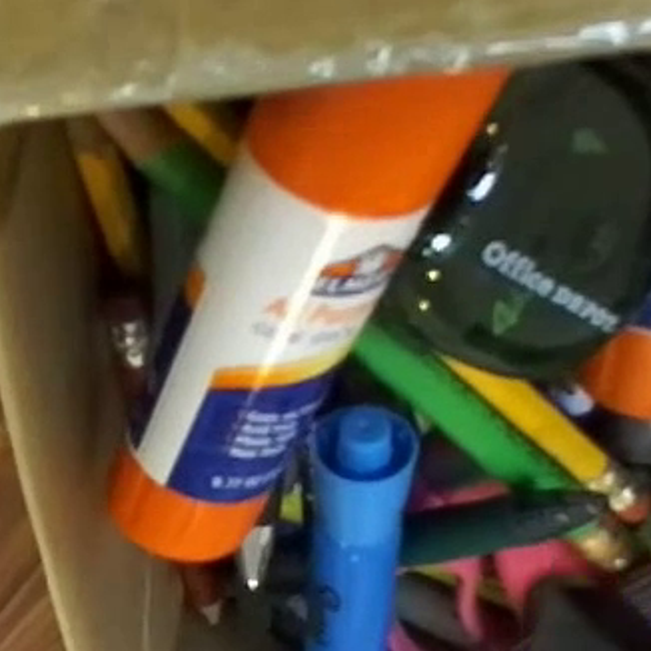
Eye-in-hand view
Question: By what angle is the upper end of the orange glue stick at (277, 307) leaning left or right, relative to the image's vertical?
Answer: 24 degrees right

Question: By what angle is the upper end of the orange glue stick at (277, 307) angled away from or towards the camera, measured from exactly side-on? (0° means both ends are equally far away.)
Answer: 38 degrees towards

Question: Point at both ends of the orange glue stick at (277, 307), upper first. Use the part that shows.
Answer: (398, 32) and (166, 562)

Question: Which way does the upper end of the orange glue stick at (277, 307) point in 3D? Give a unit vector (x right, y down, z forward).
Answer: x=0.33, y=-0.74, z=-0.59

